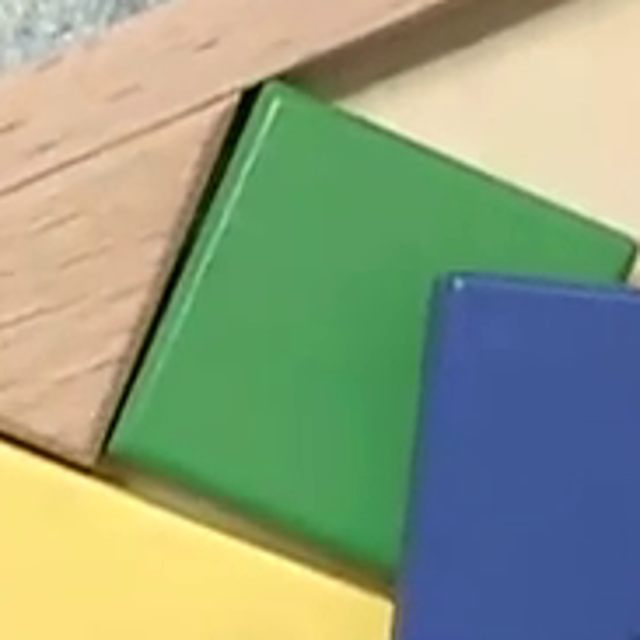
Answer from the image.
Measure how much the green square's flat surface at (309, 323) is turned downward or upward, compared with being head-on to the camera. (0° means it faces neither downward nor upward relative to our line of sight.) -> upward by 2°
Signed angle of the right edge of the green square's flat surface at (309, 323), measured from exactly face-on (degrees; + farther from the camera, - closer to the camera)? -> 3
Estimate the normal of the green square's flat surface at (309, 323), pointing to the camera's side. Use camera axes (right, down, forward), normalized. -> x=0.06, y=-0.04, z=-1.00
